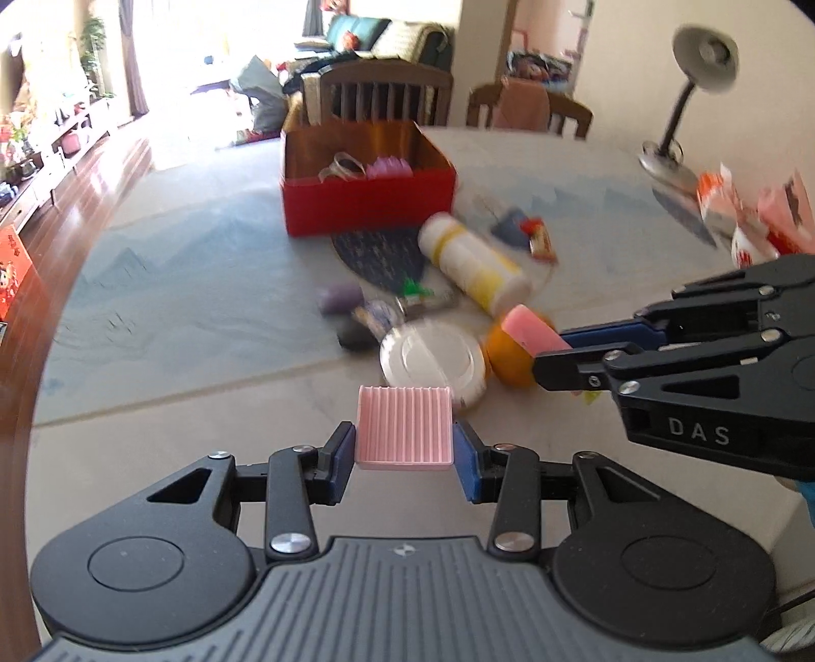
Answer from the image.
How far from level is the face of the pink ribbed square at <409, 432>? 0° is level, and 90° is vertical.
11°.

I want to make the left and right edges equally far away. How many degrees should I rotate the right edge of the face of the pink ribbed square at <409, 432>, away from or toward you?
0°.

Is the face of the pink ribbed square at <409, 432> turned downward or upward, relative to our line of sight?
Up.

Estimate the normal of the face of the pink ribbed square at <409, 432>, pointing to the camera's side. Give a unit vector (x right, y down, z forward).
[0.00, -0.52, -0.85]

